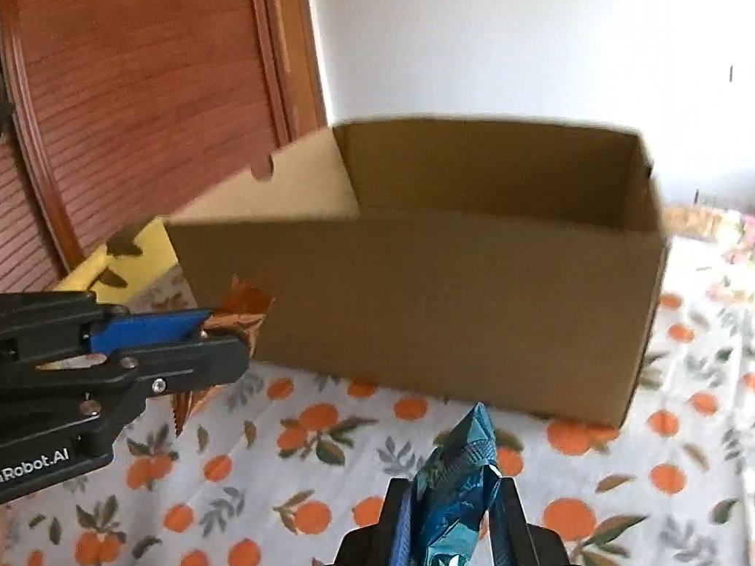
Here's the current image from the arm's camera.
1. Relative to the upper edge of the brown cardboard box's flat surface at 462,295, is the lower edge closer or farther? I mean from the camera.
Farther.
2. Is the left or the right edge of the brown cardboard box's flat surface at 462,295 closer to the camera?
Right.
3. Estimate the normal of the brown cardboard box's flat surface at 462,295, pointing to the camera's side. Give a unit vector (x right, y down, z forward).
(-0.41, 0.56, -0.72)
